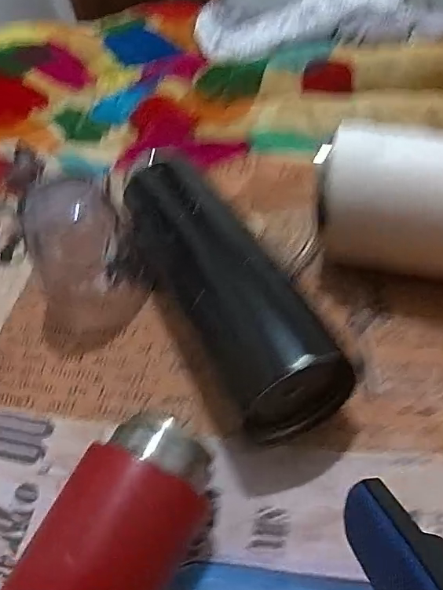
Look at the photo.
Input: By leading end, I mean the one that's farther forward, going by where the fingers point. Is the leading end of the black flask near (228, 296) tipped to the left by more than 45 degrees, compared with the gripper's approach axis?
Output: No
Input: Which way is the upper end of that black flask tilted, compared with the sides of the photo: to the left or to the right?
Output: To the left
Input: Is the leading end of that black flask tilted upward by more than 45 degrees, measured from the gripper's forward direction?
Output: No
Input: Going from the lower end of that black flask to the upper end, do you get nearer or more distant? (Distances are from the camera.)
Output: More distant
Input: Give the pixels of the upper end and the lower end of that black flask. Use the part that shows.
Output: (131, 171) and (318, 426)
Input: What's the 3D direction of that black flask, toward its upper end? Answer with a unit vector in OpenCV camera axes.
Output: (-0.43, -0.60, 0.67)
